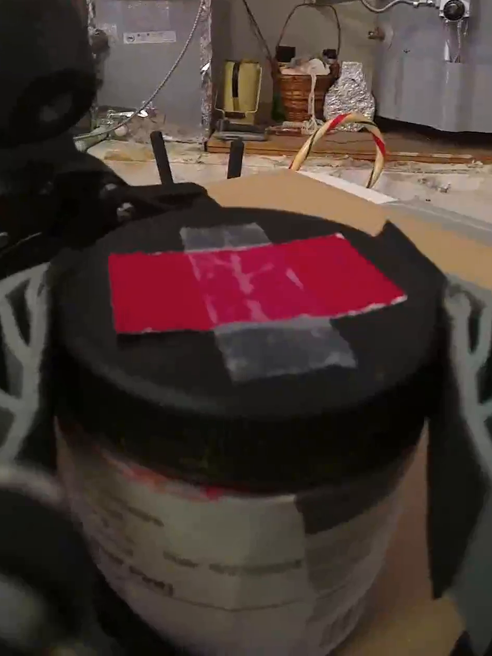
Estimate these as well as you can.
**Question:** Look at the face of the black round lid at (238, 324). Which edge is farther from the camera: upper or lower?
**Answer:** Upper

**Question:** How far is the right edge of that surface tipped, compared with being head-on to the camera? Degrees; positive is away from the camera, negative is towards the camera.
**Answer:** 2

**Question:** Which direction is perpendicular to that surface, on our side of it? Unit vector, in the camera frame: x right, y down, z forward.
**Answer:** x=0.03, y=-0.75, z=-0.65

